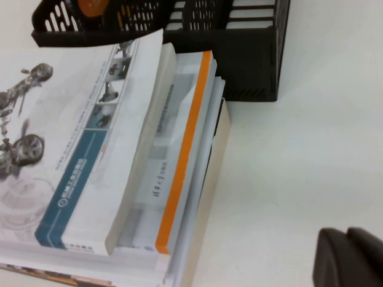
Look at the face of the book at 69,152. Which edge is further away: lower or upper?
Upper.
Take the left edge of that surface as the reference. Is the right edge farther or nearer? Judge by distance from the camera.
Nearer.
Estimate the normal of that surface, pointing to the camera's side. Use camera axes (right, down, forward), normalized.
x=-0.22, y=-0.57, z=-0.79
